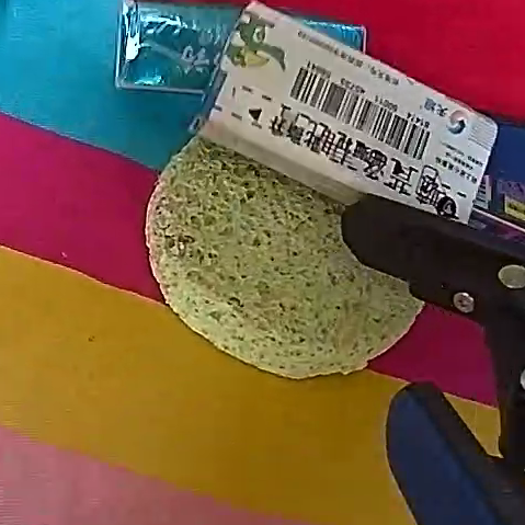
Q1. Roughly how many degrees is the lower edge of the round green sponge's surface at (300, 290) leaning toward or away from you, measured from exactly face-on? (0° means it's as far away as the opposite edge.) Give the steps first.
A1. Normal (right, down, forward): x=0.23, y=-0.10, z=-0.97
Result: toward by 4 deg

